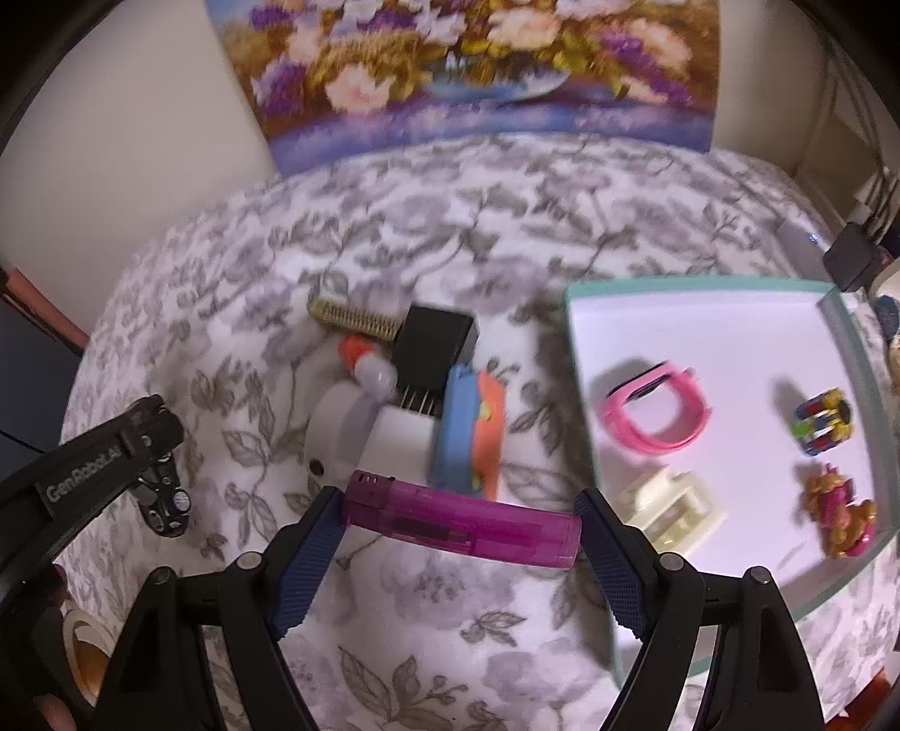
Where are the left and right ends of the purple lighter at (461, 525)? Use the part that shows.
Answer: (345, 494) and (580, 546)
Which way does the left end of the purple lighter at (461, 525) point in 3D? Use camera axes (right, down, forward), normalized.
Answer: [-0.97, -0.18, 0.17]
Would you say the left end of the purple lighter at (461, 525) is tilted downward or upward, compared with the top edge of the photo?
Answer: up
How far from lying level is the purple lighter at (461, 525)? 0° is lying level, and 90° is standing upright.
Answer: 6 degrees
